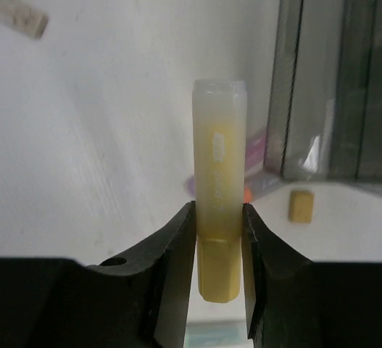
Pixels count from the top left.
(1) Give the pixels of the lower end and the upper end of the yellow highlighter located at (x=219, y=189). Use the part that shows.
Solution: (x=218, y=302) and (x=221, y=80)
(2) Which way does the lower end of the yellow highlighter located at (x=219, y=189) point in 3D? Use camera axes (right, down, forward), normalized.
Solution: x=0.00, y=0.98, z=0.17
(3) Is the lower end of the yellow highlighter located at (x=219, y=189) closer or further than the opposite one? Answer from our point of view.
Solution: further
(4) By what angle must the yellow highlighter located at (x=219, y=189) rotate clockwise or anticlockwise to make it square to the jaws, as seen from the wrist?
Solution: turn it 1 degree anticlockwise
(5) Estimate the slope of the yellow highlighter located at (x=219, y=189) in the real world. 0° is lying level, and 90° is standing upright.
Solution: 3 degrees
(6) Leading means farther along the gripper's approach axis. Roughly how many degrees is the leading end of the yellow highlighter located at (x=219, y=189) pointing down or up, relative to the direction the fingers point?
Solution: 50 degrees up
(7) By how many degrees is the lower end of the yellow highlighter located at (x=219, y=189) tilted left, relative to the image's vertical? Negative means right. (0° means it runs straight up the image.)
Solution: 1
